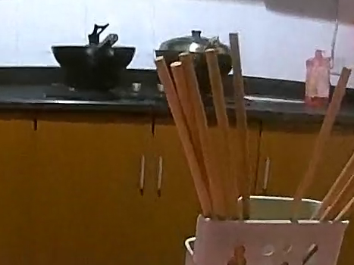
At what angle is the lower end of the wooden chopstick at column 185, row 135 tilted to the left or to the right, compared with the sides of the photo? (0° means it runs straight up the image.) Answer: 18° right.
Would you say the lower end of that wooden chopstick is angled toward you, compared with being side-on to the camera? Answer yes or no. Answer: No.
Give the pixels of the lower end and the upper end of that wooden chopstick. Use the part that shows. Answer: column 209, row 216 and column 158, row 55
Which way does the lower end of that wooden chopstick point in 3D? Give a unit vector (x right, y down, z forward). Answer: (0.29, 0.89, 0.35)
